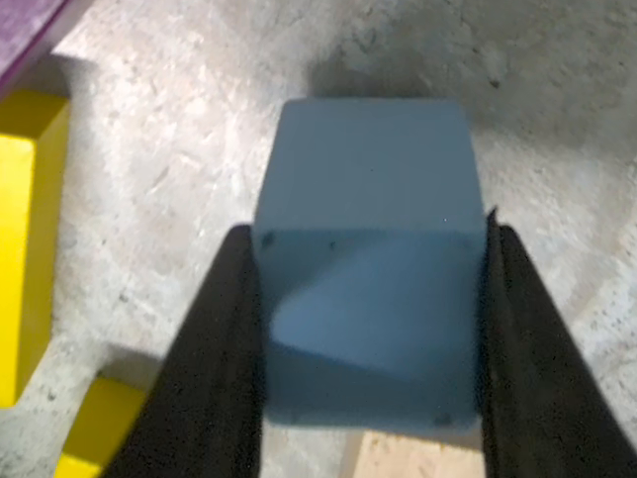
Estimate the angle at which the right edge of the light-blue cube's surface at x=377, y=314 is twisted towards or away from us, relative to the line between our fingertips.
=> Towards us by 1°
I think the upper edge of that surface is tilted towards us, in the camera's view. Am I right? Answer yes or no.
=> Yes
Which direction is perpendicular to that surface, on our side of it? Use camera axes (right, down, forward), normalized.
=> (-0.08, 0.53, -0.84)
